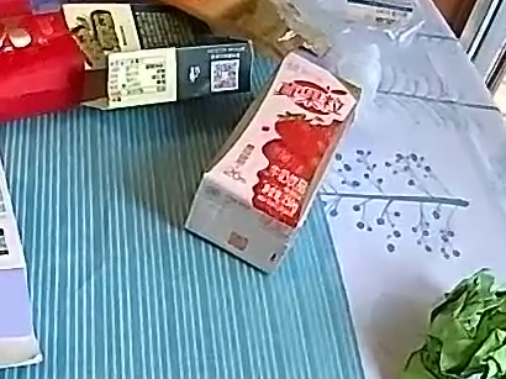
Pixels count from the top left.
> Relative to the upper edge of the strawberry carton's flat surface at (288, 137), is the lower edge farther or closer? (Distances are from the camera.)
Closer
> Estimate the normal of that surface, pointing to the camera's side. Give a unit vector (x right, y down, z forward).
x=0.31, y=-0.69, z=-0.65
